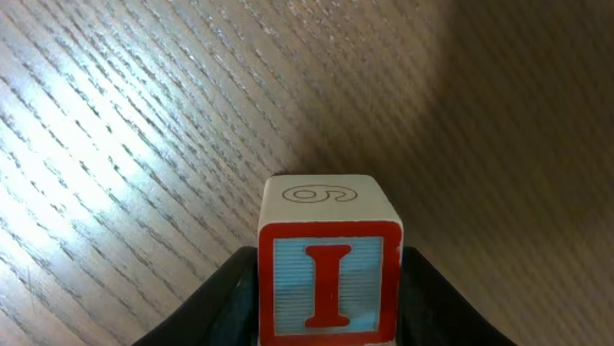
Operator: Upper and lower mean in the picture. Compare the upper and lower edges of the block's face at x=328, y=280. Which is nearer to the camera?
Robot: Upper
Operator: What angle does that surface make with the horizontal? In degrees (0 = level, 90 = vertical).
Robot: 3°
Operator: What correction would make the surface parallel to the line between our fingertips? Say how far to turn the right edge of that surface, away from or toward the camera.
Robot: Turn it toward the camera by 5°
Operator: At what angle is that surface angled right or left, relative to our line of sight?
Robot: Right by 6°
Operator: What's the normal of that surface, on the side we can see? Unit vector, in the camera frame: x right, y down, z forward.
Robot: x=0.04, y=0.27, z=-0.96
